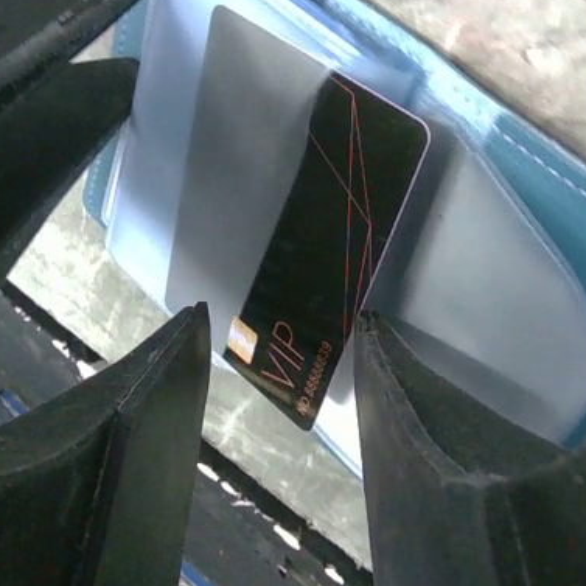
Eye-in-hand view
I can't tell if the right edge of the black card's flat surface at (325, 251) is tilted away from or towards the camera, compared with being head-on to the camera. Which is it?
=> towards the camera
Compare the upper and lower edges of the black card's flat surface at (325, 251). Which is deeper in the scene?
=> the lower edge
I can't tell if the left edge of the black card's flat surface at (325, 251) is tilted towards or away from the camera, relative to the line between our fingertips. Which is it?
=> away from the camera
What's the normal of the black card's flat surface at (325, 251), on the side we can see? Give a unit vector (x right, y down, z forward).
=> (-0.58, 0.37, -0.73)
